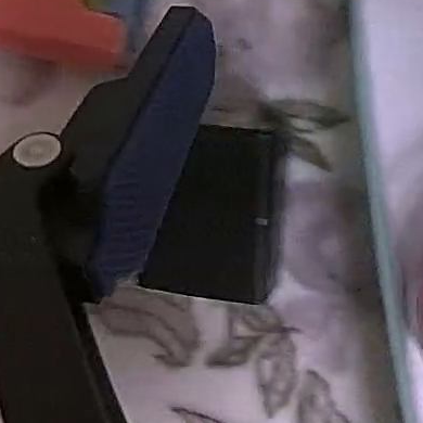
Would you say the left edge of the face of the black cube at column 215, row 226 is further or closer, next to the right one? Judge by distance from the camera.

Further.

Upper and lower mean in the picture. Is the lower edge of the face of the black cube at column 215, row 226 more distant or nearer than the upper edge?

More distant.

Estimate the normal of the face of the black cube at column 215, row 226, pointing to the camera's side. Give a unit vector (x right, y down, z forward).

x=-0.24, y=0.16, z=-0.96

